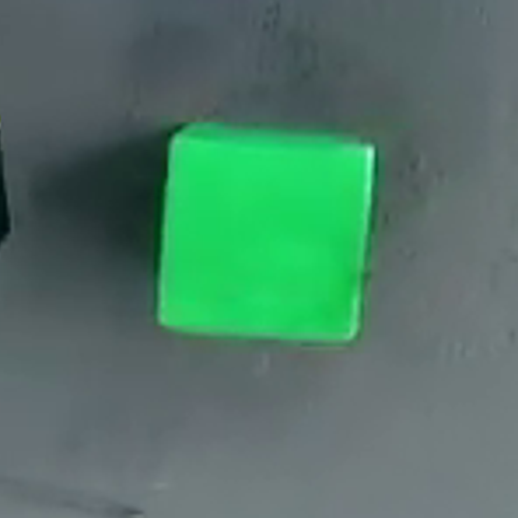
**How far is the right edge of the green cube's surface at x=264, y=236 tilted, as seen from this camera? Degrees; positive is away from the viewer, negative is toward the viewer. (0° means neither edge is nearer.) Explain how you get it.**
Normal (right, down, forward): (0.00, 0.24, -0.97)
Result: 0

